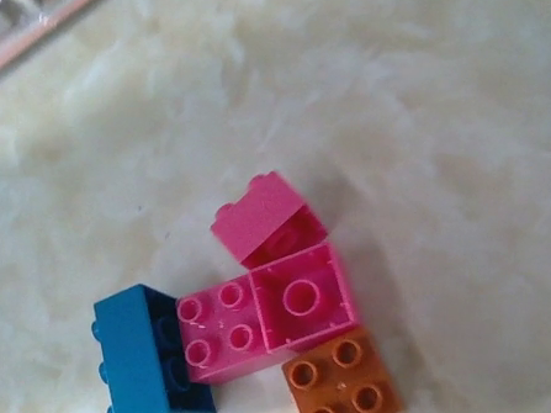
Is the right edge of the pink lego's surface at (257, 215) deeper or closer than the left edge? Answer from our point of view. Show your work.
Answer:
Normal (right, down, forward): x=-0.36, y=-0.40, z=-0.84
Result: Closer
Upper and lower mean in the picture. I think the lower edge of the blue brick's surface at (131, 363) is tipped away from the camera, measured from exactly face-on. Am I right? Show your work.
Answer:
Normal (right, down, forward): x=-0.35, y=-0.40, z=-0.84
Result: No
